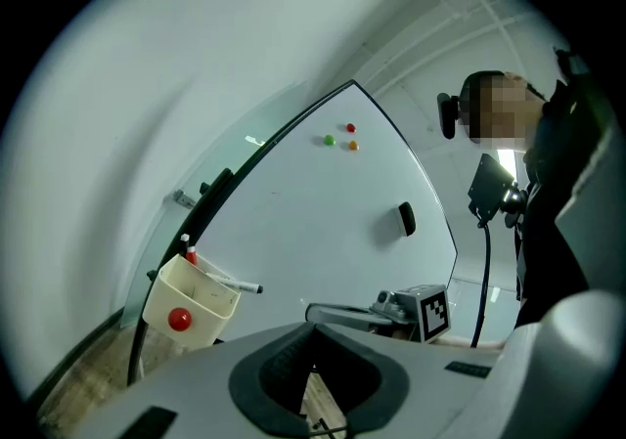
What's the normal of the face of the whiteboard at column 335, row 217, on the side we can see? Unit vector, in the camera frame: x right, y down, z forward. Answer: (0.41, -0.11, -0.91)
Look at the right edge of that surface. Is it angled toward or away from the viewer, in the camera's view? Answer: Away.
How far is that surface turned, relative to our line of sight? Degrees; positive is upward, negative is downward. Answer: 8
